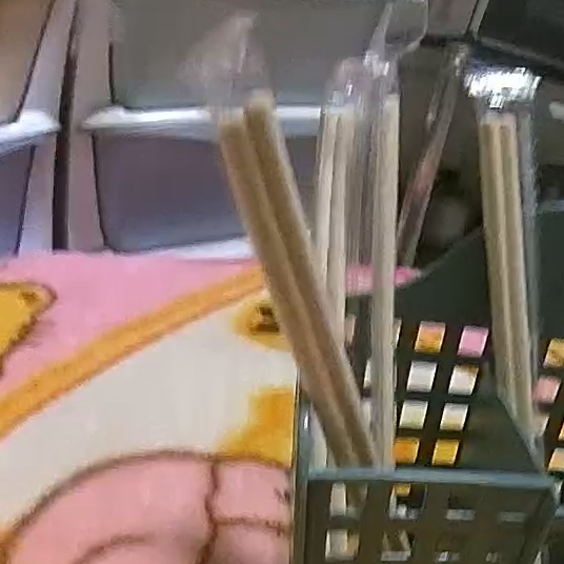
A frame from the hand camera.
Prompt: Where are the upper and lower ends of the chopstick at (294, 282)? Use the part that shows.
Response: (235, 100) and (361, 466)

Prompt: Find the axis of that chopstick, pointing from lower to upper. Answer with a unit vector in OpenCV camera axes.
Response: x=-0.33, y=-0.85, z=-0.40

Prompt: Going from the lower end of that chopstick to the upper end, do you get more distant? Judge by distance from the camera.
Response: No.

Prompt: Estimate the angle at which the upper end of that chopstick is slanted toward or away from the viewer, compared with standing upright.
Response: 7° toward.

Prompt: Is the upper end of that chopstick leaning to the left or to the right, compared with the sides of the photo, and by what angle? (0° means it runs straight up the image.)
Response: 19° left.

